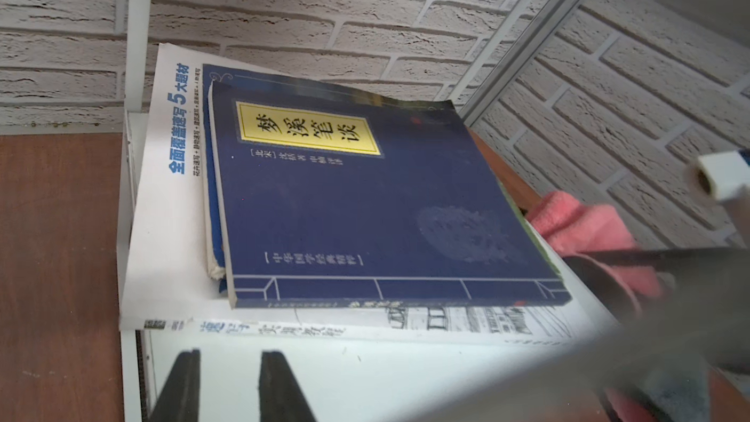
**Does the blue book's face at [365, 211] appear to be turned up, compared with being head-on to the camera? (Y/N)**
Y

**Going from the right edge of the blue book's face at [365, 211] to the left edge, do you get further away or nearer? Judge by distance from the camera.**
nearer

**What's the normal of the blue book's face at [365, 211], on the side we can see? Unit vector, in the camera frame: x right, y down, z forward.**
(0.50, -0.55, -0.67)

